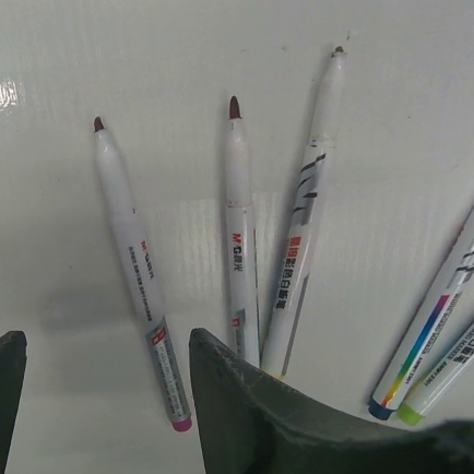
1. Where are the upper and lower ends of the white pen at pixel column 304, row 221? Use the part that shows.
column 341, row 47 and column 271, row 376
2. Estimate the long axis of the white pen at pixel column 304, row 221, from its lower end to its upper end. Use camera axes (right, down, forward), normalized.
(0.14, -0.96, -0.26)
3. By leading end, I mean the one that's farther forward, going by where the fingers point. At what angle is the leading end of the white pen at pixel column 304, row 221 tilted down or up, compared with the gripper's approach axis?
63 degrees up
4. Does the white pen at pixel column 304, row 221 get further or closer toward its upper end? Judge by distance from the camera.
closer
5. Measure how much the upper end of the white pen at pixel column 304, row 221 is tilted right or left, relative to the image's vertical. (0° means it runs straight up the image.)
12 degrees right
